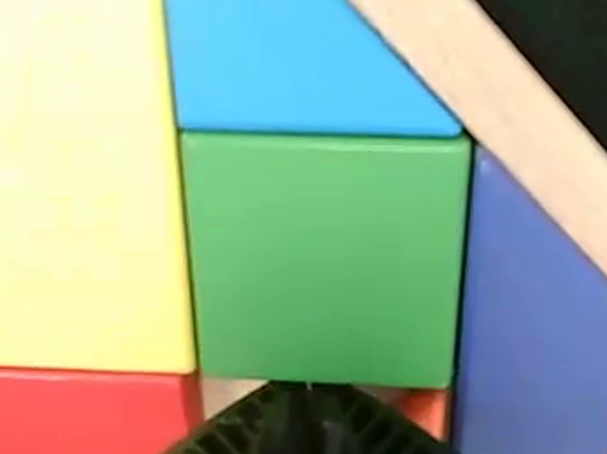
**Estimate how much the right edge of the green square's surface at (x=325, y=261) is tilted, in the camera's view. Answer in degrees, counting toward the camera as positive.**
4

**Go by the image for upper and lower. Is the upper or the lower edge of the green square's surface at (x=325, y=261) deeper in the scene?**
lower

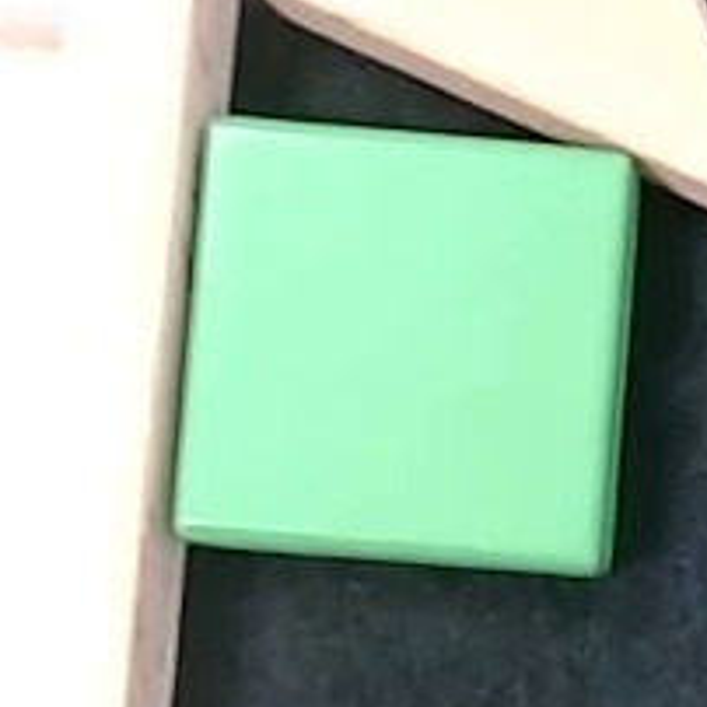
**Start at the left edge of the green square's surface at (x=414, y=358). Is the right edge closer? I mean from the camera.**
yes

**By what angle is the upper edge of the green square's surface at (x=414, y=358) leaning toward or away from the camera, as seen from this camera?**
11° away

